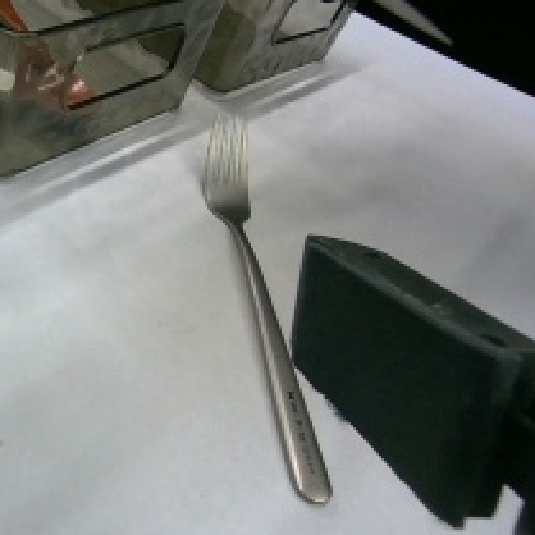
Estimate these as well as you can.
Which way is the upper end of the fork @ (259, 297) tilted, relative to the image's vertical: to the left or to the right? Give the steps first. Ends: upper (208, 117); lower (317, 503)
Result: Left
